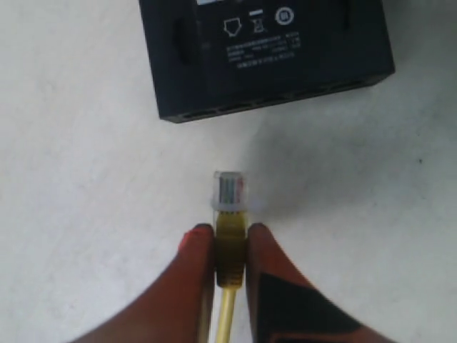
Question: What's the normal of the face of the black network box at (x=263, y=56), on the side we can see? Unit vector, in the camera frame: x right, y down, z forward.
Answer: x=-0.10, y=0.07, z=-0.99

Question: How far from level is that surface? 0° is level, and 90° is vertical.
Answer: 3°

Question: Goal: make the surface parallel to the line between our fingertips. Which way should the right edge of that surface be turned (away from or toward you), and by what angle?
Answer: turn it away from me by 6°

